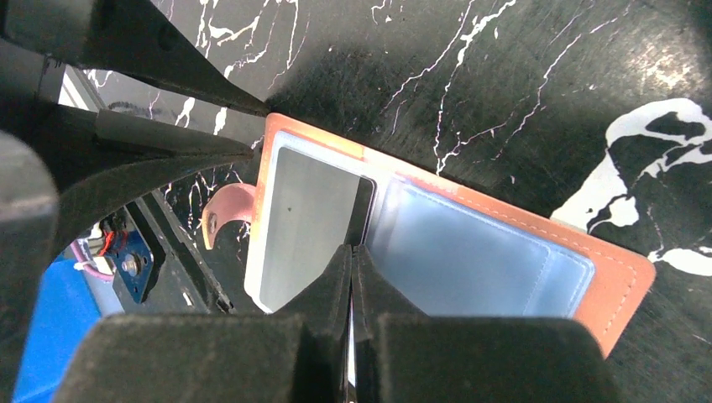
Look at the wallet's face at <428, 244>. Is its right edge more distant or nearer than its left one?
Nearer

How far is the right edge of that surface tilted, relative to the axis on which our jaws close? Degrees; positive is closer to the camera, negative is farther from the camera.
36

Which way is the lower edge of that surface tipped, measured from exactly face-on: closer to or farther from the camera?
Farther from the camera

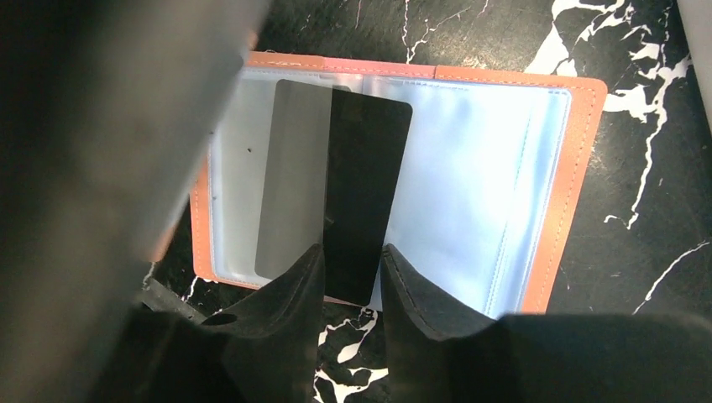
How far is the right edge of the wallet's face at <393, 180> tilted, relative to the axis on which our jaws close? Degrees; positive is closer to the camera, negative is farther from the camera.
10

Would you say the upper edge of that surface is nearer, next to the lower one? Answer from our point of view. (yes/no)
Yes

